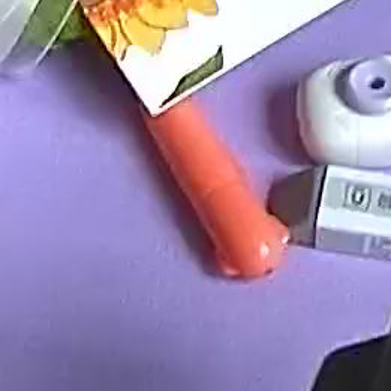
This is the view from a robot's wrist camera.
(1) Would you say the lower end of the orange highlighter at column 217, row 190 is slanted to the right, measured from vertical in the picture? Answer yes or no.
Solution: yes
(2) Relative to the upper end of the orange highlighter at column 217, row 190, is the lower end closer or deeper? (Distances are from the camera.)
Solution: closer
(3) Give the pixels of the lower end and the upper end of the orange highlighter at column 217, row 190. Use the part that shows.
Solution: column 268, row 275 and column 169, row 103
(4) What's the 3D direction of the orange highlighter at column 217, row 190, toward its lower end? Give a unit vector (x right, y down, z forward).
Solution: x=0.43, y=0.77, z=-0.48
